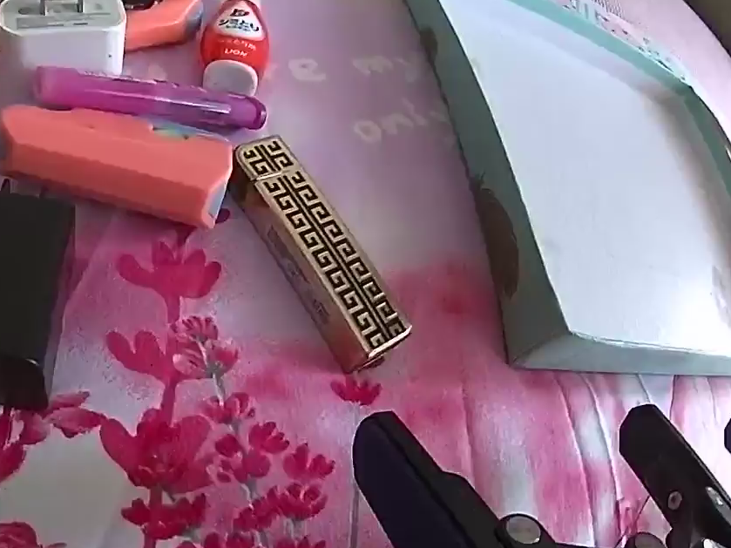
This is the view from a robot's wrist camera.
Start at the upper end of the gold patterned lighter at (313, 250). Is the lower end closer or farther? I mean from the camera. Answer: closer
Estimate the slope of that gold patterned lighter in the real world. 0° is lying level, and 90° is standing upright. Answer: 1°
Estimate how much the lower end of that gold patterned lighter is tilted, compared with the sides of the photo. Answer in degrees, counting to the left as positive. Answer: -32
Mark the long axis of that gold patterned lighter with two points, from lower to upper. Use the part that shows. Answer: (378, 360) and (242, 143)
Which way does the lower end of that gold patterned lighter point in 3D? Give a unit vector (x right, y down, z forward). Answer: (0.53, 0.82, -0.23)
